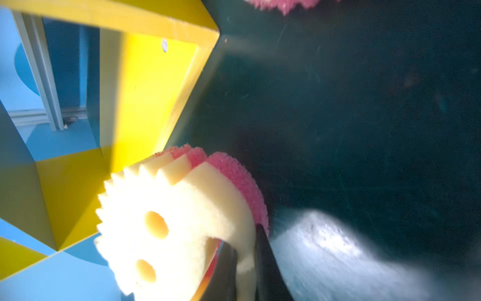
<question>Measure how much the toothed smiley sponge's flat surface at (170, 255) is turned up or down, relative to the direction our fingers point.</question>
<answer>up by 14 degrees</answer>
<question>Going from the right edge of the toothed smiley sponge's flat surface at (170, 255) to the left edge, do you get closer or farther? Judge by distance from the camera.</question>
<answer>farther</answer>
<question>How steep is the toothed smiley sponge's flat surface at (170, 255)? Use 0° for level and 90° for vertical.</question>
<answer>21 degrees</answer>
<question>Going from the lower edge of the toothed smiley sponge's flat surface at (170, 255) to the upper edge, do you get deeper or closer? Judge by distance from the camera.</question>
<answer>closer</answer>
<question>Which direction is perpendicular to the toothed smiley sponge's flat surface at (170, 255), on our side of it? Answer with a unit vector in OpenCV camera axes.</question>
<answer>[-0.35, 0.27, -0.90]</answer>
